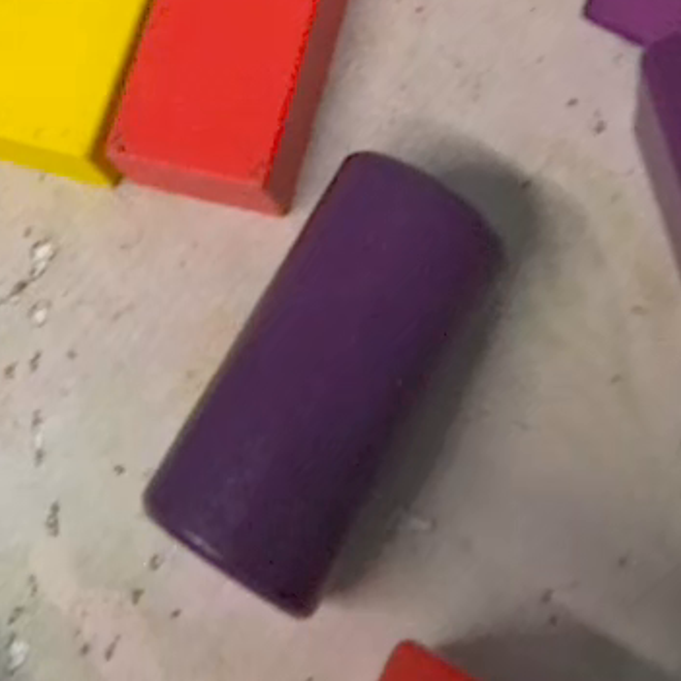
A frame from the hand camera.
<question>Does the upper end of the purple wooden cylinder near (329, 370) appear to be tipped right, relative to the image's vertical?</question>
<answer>yes</answer>
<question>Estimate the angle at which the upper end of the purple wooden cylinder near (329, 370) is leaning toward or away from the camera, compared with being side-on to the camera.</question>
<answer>4 degrees away from the camera</answer>
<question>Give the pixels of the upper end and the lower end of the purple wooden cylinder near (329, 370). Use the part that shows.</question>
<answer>(435, 179) and (219, 570)</answer>
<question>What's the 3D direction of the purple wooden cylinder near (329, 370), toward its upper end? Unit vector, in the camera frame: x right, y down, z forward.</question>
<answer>[0.51, -0.85, 0.09]</answer>
